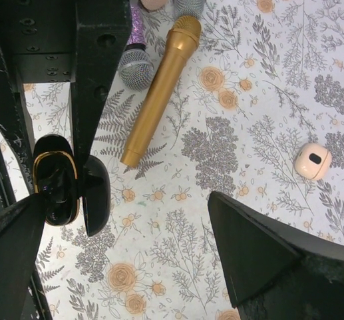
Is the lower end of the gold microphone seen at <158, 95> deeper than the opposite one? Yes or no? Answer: No
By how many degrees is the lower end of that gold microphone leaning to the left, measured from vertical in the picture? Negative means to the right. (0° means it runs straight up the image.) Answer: 24
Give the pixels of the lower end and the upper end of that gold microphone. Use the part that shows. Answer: <128, 165> and <193, 17>
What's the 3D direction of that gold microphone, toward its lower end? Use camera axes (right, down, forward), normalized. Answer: (-0.39, 0.91, -0.12)
